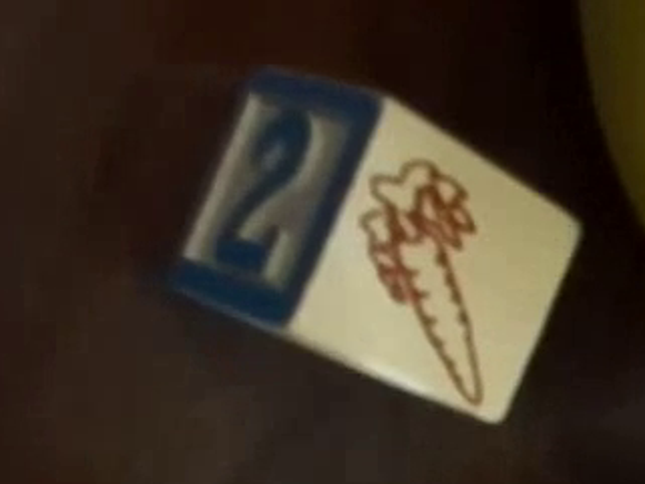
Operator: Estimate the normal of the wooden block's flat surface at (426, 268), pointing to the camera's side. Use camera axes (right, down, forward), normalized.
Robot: (0.48, 0.14, -0.87)
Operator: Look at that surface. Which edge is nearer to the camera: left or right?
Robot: left
